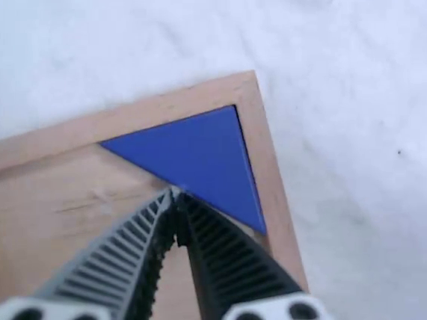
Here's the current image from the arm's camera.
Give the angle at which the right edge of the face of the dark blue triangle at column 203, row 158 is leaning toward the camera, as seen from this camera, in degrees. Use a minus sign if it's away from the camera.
-3
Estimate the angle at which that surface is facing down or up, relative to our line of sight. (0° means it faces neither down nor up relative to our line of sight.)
down by 9 degrees
